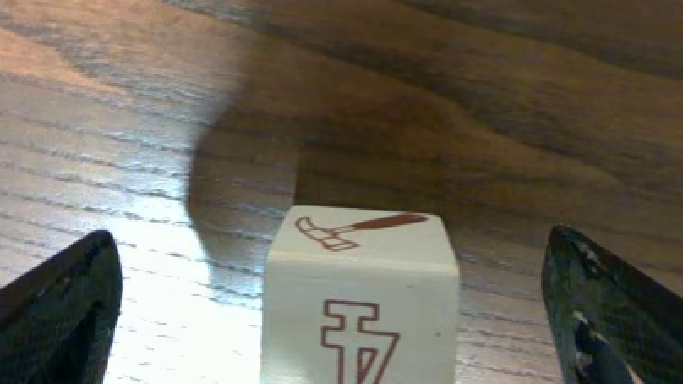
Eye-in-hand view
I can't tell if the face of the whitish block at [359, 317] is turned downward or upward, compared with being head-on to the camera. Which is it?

Down.

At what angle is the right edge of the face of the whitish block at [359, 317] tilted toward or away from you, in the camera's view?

1 degree toward.

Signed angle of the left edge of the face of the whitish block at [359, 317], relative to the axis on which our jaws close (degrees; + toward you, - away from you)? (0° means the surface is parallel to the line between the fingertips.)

-5

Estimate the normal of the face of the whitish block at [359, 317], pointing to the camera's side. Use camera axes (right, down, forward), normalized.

(-0.05, 0.20, -0.98)

